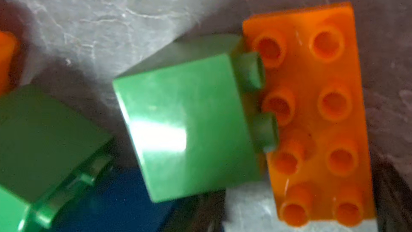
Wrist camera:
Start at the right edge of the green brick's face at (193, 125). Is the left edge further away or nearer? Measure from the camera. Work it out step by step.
Normal (right, down, forward): (-0.30, 0.44, -0.85)
Result: Further away
